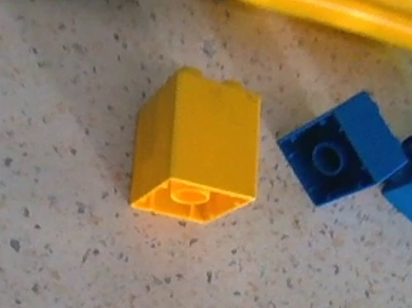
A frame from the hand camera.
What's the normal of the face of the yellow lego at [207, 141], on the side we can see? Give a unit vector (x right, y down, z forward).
[0.50, -0.35, -0.79]
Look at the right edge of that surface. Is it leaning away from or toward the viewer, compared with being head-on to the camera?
away from the viewer
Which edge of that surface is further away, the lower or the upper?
the upper edge
